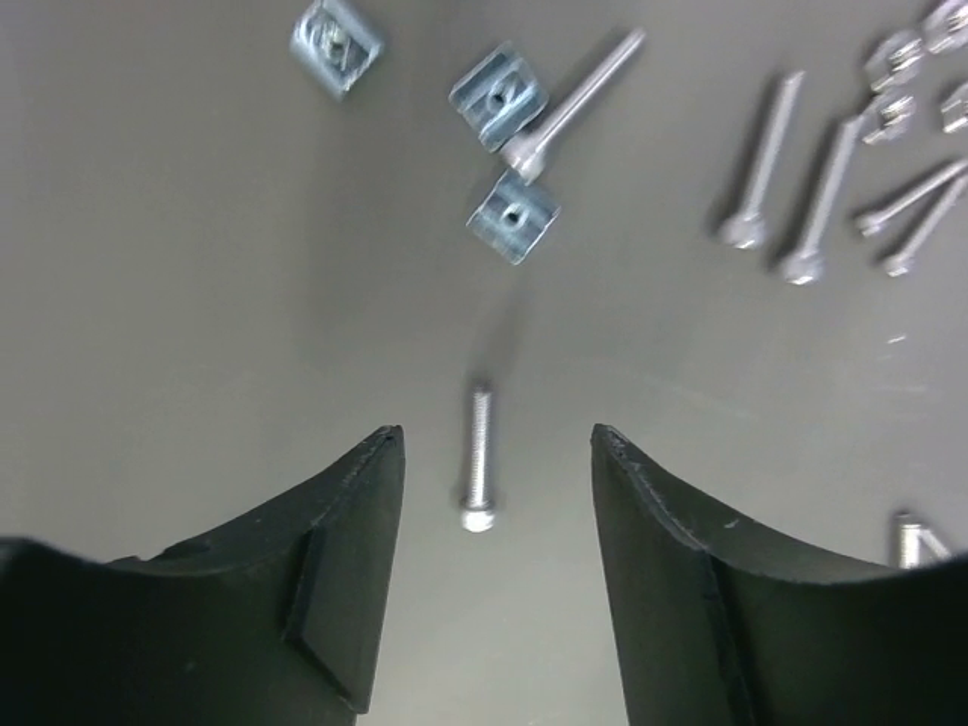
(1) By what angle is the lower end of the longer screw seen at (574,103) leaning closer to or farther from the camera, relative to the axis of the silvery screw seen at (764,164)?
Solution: 6° closer
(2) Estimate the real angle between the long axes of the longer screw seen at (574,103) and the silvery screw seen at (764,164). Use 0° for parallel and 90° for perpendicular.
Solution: 33°
